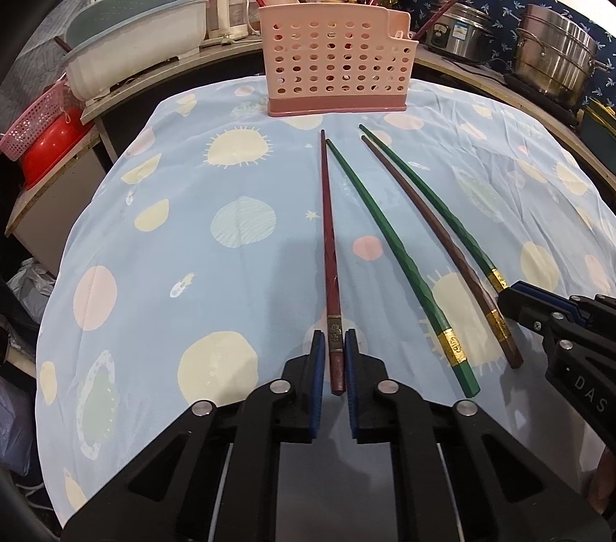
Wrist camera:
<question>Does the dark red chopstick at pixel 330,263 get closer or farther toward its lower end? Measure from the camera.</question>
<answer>closer</answer>
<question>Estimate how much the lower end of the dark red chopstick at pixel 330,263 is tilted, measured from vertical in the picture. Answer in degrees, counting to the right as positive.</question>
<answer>4</answer>
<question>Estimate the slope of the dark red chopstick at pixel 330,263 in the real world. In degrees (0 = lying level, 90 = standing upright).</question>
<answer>1°</answer>
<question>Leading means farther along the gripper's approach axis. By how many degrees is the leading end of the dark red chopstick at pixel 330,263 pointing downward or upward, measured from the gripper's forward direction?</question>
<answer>42° upward</answer>
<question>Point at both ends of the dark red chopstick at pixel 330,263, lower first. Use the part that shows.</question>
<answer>339,395 and 322,130</answer>
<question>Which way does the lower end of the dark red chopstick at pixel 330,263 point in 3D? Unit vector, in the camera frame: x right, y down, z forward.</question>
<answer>[0.01, 0.84, -0.55]</answer>
